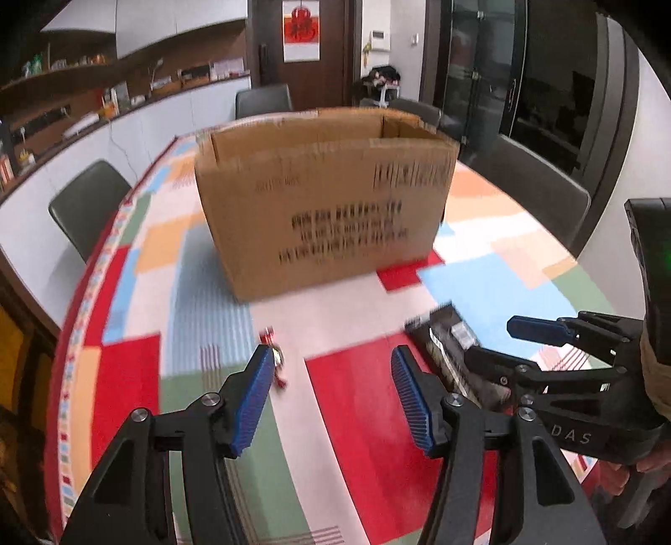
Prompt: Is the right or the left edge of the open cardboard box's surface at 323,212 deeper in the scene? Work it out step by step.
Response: Normal (right, down, forward): (0.32, 0.69, -0.65)
Result: the right edge

